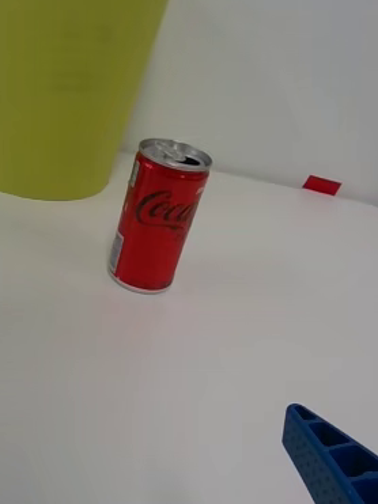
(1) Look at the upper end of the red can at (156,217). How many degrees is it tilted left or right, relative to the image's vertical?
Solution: 17° right
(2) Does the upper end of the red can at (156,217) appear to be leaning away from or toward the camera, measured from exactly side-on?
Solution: toward
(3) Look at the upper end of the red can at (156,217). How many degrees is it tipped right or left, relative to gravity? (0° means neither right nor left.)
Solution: 0°
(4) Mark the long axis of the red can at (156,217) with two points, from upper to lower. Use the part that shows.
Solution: (179,142) and (135,290)
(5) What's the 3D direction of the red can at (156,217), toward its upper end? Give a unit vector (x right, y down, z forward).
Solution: x=0.29, y=-0.83, z=-0.48
